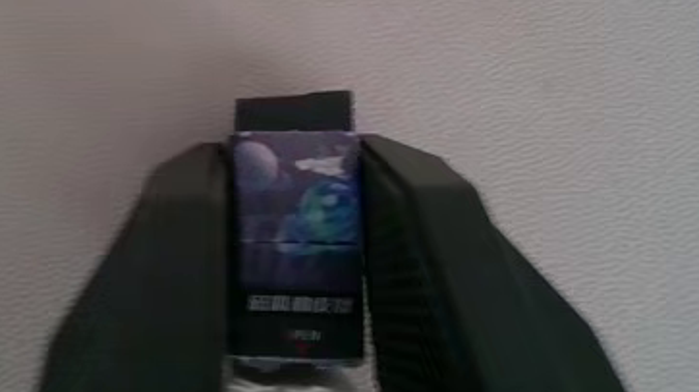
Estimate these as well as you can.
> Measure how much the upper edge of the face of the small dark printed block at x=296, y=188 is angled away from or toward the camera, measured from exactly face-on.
7 deg away.
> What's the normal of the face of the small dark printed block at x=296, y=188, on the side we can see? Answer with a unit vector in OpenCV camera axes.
[0.06, -0.12, -0.99]
